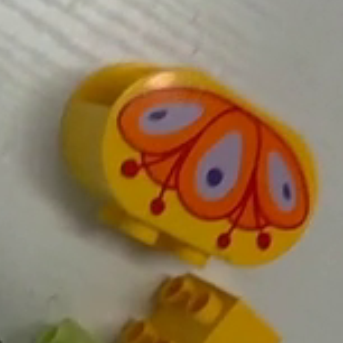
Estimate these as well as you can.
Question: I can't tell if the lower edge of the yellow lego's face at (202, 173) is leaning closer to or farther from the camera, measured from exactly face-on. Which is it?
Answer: farther from the camera

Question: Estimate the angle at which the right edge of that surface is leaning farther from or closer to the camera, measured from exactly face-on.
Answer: 27° farther from the camera

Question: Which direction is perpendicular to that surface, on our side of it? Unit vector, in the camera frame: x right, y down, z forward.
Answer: [0.42, 0.13, -0.90]

